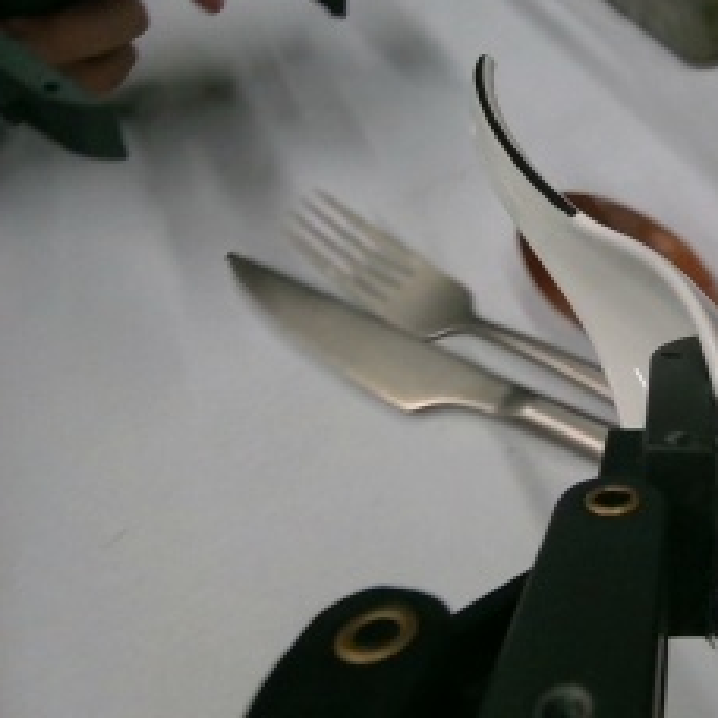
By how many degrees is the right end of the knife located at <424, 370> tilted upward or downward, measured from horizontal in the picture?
downward by 23 degrees
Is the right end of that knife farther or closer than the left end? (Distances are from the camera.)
closer
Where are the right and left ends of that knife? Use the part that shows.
<604, 445> and <214, 281>
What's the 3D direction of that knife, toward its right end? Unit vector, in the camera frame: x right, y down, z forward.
x=0.69, y=0.32, z=-0.65
